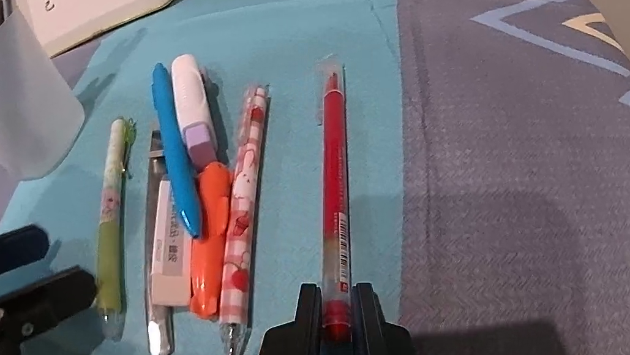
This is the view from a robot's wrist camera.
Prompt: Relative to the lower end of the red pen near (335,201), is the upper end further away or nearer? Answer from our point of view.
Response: Further away.

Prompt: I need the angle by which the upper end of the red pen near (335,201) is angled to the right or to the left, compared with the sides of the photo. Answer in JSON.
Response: {"direction": "left", "degrees": 1}

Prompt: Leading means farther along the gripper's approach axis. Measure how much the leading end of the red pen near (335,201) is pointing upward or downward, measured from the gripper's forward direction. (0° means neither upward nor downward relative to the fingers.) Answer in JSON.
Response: {"direction": "up", "degrees": 43}

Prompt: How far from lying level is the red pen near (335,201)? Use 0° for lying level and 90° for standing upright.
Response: 0 deg.

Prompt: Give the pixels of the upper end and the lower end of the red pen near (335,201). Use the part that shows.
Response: (332,59) and (338,342)

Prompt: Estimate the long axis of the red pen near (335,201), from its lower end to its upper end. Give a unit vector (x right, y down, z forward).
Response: (0.01, -0.81, 0.58)

